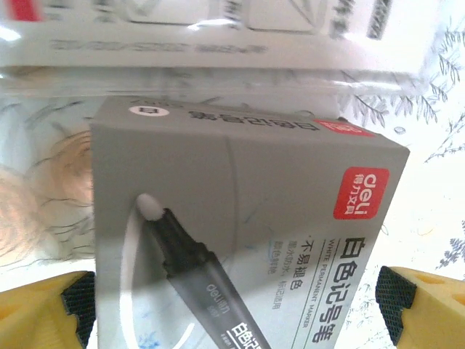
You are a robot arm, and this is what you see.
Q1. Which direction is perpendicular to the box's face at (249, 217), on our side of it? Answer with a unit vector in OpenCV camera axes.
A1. (0.25, 0.40, -0.88)

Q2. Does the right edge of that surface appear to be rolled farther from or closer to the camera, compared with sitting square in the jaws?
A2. farther from the camera

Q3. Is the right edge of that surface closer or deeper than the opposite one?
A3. deeper

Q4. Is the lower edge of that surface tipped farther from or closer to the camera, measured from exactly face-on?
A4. farther from the camera

